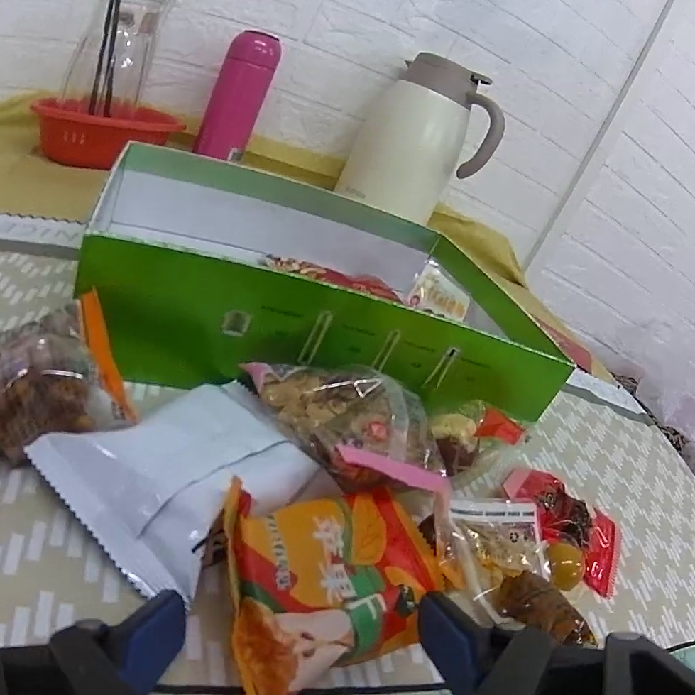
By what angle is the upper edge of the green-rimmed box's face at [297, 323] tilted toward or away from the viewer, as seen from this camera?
32° toward
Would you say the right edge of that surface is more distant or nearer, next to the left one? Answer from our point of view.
more distant
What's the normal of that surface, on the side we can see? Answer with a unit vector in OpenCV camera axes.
[0.26, 0.56, -0.79]
